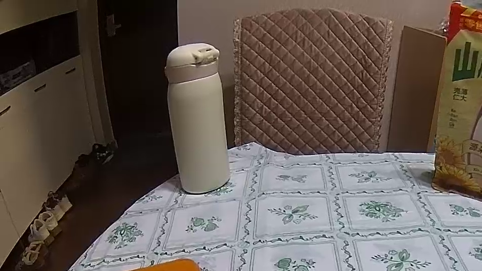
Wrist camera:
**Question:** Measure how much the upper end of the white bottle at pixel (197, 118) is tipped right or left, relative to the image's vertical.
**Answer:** 4 degrees left

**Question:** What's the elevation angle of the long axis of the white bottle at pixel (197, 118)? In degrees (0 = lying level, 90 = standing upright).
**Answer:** 88 degrees

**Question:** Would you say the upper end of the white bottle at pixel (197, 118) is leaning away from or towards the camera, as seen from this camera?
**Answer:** towards

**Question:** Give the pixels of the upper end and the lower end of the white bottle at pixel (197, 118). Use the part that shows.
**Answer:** (194, 43) and (205, 193)

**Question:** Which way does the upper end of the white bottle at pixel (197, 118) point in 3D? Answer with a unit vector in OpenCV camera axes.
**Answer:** (-0.08, -0.94, -0.33)

